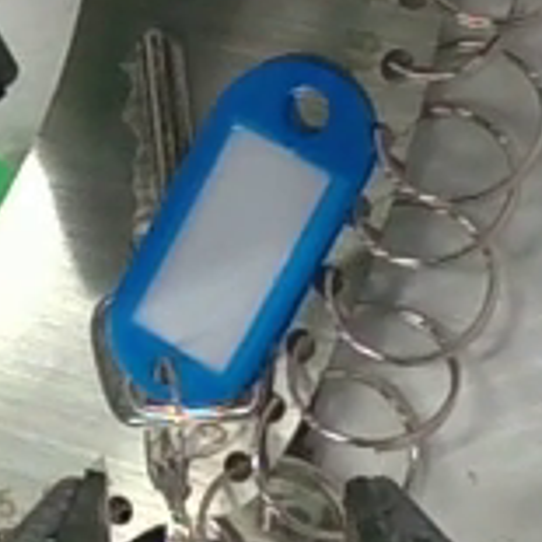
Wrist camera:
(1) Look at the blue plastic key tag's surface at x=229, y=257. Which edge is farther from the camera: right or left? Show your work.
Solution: Normal (right, down, forward): x=-0.27, y=0.04, z=-0.96
Result: Left.
